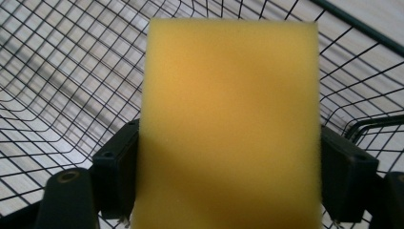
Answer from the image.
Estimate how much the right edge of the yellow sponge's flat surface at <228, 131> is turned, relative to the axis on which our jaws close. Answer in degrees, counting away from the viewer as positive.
-2

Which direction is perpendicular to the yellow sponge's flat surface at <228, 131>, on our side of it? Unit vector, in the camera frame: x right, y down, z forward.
(-0.03, -0.02, -1.00)

